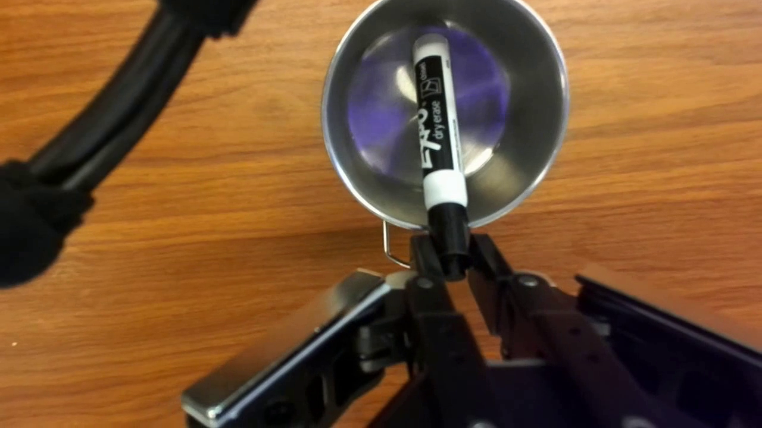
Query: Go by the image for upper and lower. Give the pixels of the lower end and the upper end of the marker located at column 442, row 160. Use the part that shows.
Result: column 454, row 280 and column 429, row 34
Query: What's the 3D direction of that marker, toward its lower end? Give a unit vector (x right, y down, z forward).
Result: [0.03, 0.90, -0.42]
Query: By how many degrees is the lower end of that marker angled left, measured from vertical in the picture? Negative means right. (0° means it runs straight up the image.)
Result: -6
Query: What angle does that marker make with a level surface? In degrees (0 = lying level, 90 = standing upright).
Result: 39°.
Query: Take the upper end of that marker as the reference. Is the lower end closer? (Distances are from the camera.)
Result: Yes.
